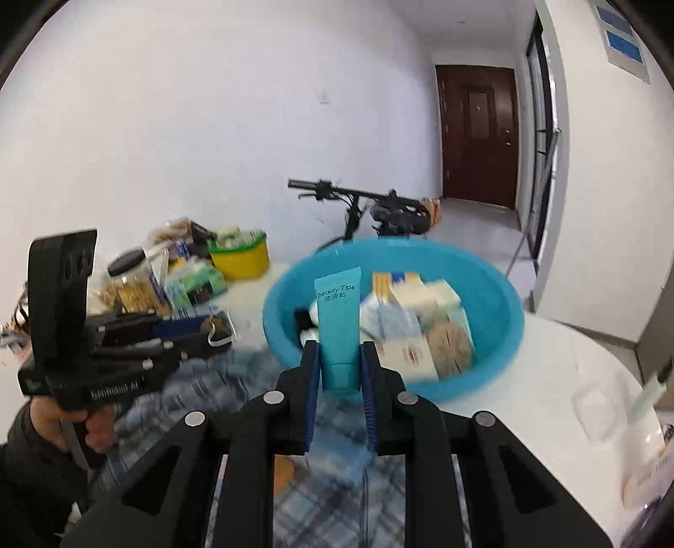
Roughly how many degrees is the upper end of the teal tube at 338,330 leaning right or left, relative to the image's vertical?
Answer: Left by 1°.
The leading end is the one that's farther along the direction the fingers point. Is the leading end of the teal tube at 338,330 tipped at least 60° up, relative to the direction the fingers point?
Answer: Nope.
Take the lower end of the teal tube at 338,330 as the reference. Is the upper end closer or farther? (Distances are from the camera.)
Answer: Farther.
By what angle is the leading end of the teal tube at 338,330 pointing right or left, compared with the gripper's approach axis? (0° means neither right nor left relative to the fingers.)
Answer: Left by 1°.
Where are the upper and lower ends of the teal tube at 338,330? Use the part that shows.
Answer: 337,267 and 339,392
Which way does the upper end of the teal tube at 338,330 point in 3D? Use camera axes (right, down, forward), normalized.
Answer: x=-0.01, y=-0.76, z=0.65
